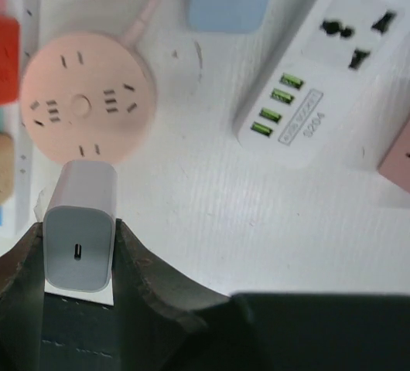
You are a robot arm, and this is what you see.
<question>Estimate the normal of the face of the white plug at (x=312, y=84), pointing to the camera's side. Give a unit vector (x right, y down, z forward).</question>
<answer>x=-0.02, y=0.33, z=-0.94</answer>
